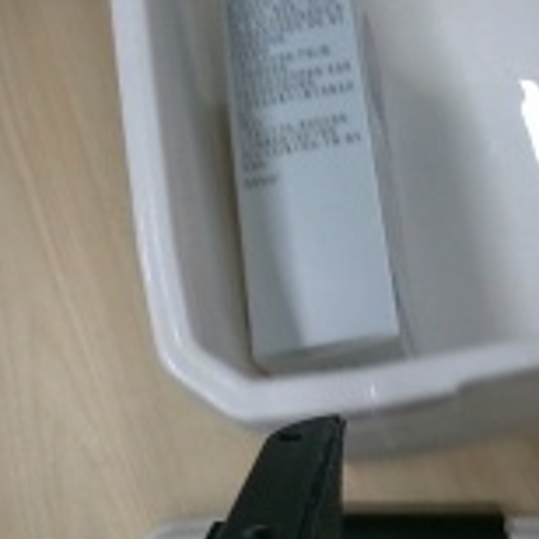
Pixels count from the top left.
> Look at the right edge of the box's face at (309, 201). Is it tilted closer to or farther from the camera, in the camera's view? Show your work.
Normal (right, down, forward): [-0.24, -0.39, -0.89]
Result: closer
